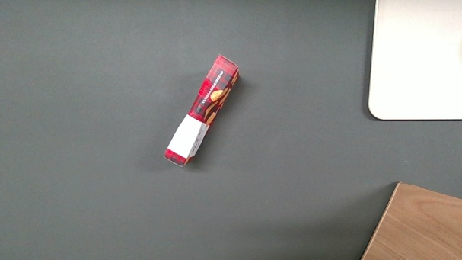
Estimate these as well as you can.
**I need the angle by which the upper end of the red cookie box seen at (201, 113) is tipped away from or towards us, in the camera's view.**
3 degrees towards.

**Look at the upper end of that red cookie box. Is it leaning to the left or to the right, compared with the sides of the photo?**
Right.

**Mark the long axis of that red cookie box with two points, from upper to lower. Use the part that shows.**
(231, 61) and (174, 163)

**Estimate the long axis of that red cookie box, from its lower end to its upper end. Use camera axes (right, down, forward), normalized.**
x=0.51, y=-0.86, z=-0.05

